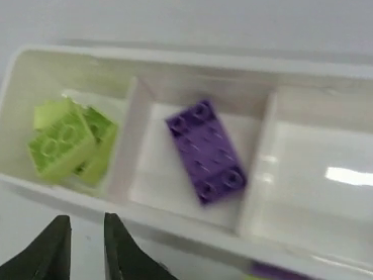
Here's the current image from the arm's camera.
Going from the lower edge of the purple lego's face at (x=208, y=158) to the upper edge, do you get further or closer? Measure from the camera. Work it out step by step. Normal (right, down, forward): (-0.29, -0.22, -0.93)
Result: Further.
